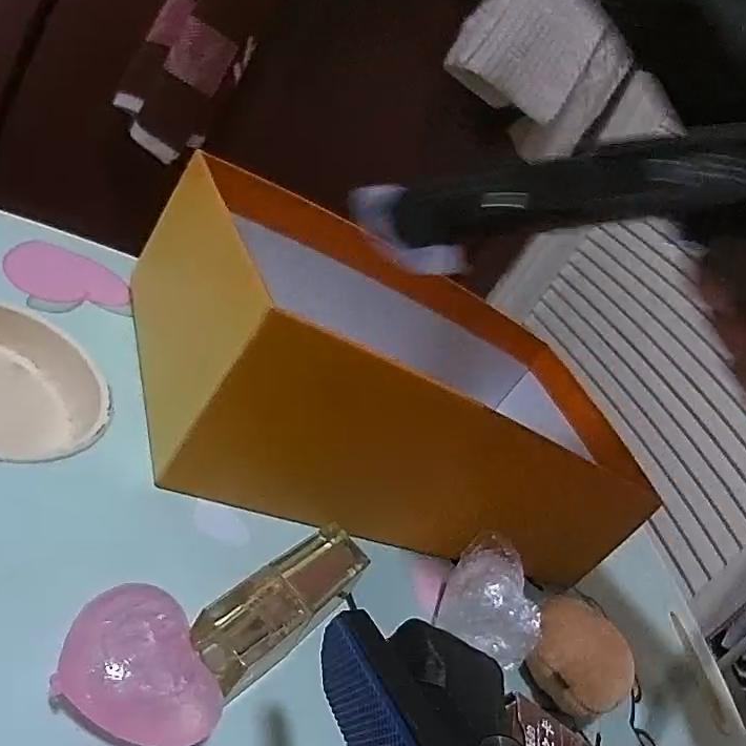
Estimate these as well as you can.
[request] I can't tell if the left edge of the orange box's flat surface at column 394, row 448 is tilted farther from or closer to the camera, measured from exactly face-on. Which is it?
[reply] closer
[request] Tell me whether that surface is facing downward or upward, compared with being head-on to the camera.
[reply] down
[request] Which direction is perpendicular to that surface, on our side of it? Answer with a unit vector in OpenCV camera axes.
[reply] x=0.34, y=0.60, z=-0.72
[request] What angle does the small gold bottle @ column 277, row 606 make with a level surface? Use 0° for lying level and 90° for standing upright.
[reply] 8°
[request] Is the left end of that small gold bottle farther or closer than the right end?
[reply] closer
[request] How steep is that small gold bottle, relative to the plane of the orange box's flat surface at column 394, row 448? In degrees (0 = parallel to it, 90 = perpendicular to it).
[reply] 40°
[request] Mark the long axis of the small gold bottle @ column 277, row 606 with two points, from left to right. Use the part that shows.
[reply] column 201, row 673 and column 350, row 538
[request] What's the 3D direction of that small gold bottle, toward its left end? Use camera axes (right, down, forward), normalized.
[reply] x=-0.41, y=0.24, z=-0.88
